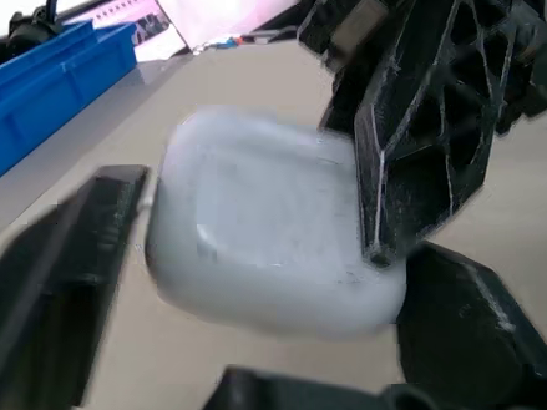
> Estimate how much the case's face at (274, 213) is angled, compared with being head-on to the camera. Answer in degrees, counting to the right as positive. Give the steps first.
Normal (right, down, forward): [0.23, -0.46, -0.86]
Result: 15
